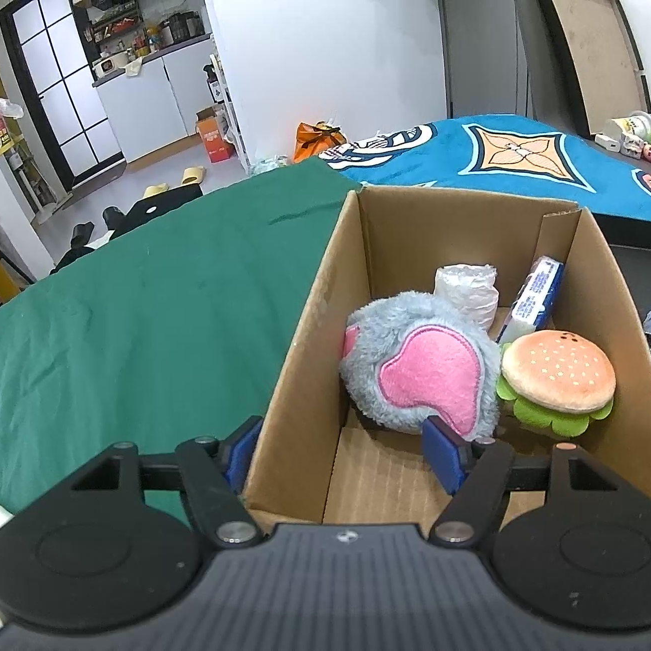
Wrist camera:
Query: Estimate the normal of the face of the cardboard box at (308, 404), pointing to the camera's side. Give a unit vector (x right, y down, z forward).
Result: (0.95, 0.04, -0.31)
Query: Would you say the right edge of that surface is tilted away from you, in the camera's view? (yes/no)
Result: Yes.
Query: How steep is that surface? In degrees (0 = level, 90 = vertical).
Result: 90°.
